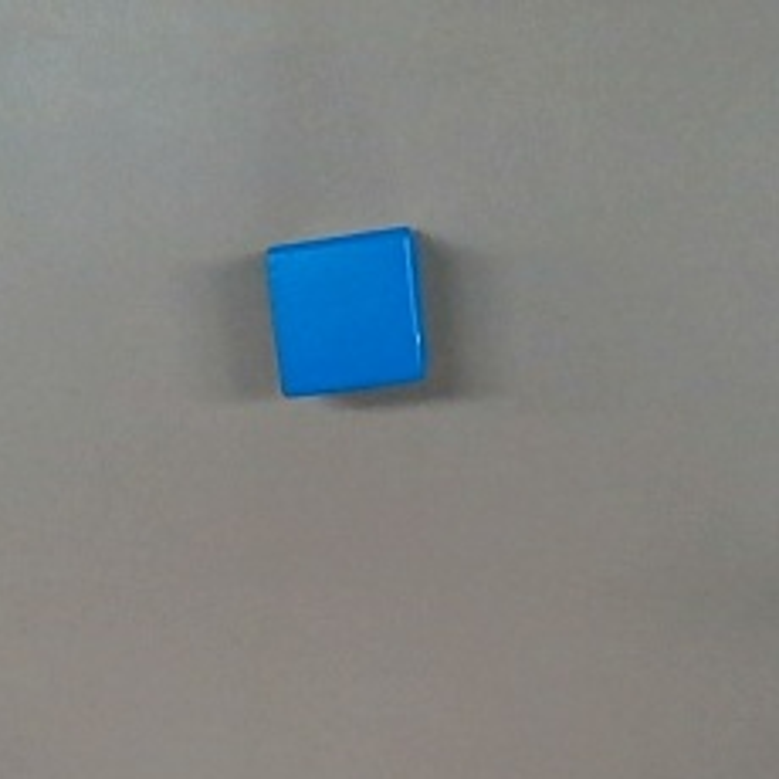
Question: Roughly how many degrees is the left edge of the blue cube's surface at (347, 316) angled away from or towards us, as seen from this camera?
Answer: 6° away

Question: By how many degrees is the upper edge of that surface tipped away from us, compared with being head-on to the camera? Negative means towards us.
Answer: -5

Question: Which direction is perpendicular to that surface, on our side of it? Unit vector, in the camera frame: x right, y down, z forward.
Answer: x=-0.08, y=0.14, z=-0.99

